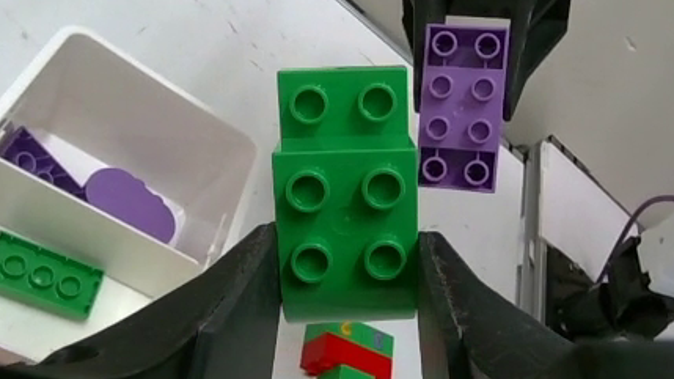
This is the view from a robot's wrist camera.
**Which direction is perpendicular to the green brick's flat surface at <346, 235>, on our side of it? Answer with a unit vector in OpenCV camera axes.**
(-0.05, 0.15, -0.99)

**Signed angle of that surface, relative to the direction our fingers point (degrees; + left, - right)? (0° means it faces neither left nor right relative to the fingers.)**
-1

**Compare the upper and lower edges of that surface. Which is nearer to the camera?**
the upper edge

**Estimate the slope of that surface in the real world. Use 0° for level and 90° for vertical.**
56 degrees

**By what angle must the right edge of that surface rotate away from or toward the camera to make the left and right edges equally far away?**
turn it 2 degrees away from the camera

